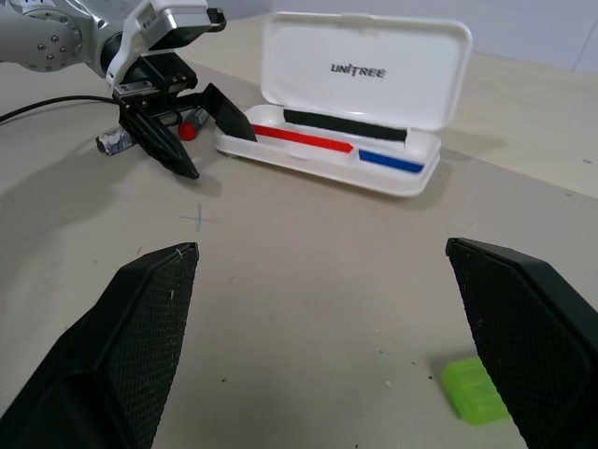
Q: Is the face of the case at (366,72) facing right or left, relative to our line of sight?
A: Left
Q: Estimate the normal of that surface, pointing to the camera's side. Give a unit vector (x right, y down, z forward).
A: x=-0.48, y=0.36, z=-0.80
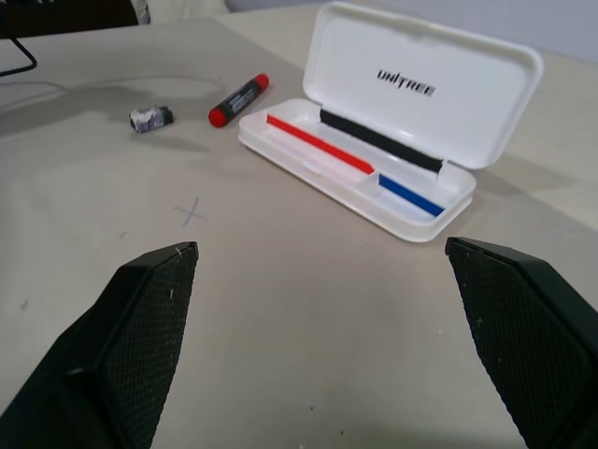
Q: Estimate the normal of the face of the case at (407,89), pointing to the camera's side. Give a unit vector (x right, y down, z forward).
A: x=-0.67, y=0.26, z=-0.69
